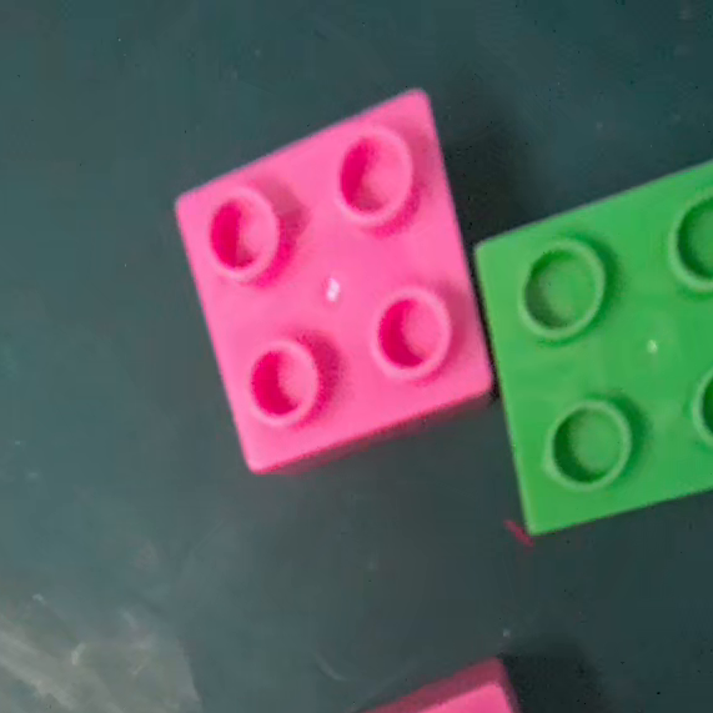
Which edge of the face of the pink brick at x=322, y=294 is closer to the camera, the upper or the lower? The lower edge
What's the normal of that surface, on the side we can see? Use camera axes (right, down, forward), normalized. [-0.09, -0.16, -0.98]
